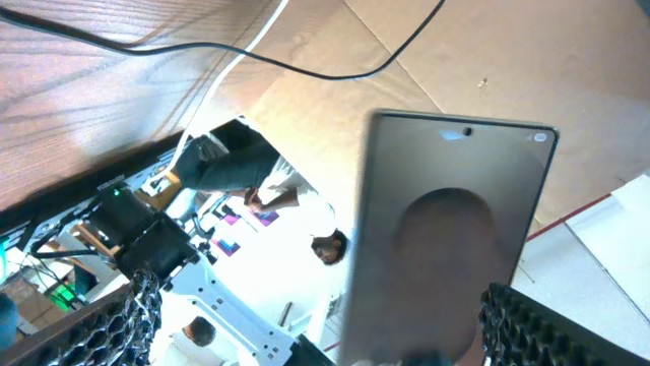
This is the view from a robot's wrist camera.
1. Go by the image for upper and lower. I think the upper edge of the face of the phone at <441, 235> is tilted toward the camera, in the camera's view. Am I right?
yes
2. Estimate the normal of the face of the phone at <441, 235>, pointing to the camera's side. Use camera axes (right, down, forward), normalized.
(0.05, 0.35, -0.94)
